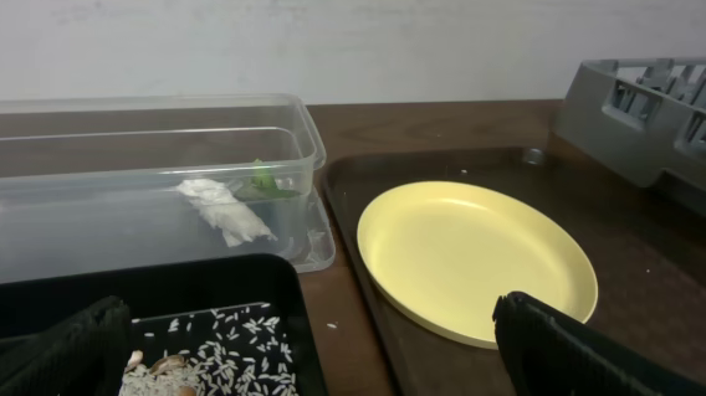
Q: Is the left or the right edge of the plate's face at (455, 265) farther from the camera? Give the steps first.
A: Normal (right, down, forward): x=0.10, y=-0.80, z=-0.59
Result: right
